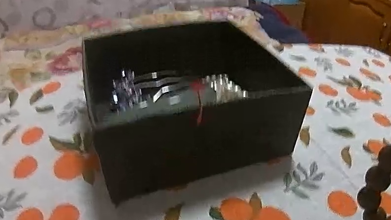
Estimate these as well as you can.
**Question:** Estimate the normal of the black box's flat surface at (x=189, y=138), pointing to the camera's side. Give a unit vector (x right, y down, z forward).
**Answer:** (0.34, 0.55, -0.76)

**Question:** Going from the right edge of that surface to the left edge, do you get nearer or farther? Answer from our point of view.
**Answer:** nearer

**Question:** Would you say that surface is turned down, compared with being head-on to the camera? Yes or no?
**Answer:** yes

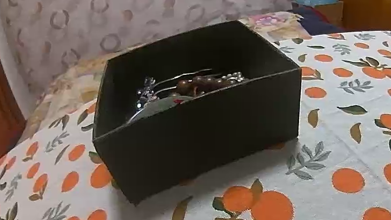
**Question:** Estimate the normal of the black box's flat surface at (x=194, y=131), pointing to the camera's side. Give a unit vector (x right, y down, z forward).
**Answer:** (0.23, 0.51, -0.83)

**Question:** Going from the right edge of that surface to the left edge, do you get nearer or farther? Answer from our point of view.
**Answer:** nearer

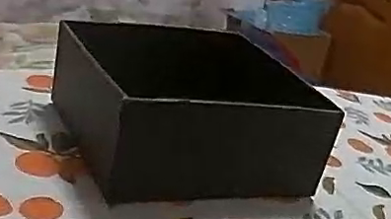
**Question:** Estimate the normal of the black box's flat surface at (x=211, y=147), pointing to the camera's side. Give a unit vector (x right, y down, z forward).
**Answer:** (0.39, 0.44, -0.81)

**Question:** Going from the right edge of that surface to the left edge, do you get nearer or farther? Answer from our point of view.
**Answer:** nearer

